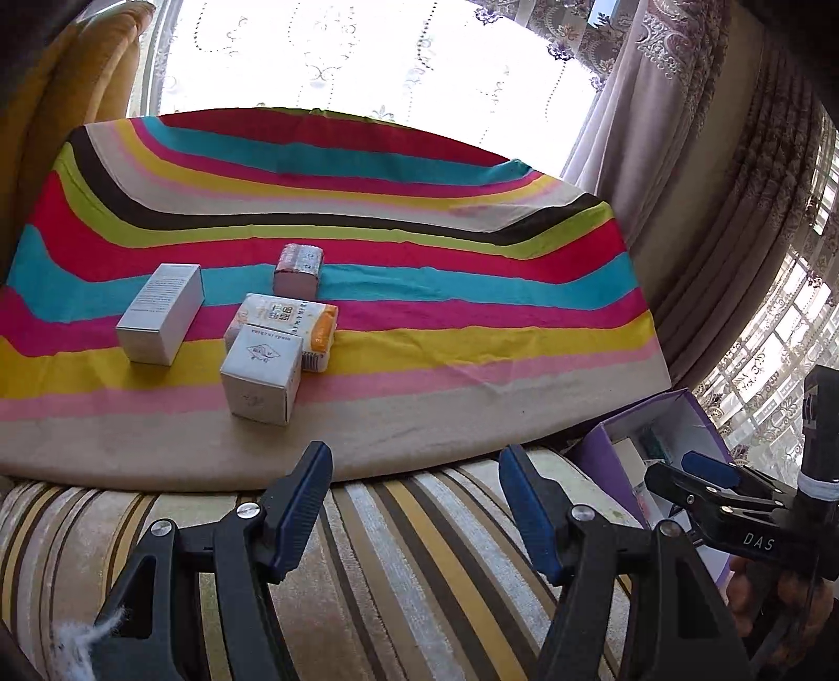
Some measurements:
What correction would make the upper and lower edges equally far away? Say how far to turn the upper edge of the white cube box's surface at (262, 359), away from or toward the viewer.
turn it toward the viewer by 41°
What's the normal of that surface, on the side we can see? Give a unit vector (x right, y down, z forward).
(0.30, -0.70, -0.65)
